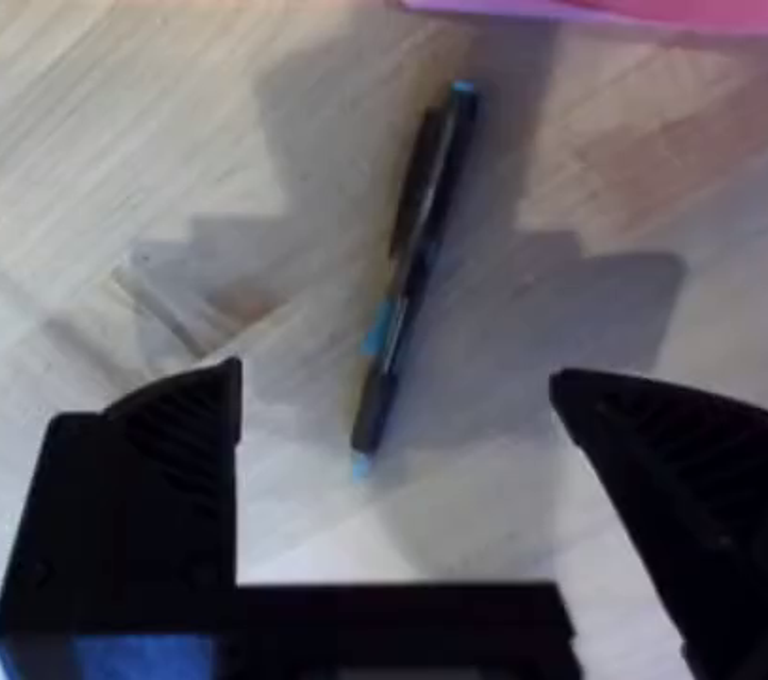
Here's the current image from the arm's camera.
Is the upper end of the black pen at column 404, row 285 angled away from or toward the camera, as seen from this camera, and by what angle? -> 18° toward.
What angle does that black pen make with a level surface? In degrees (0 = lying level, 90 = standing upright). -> 1°.
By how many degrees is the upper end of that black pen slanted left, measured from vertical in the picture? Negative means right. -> -15
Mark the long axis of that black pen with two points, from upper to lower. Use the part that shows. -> column 459, row 80 and column 355, row 473
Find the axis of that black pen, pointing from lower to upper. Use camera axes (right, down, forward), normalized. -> [0.23, -0.90, -0.36]
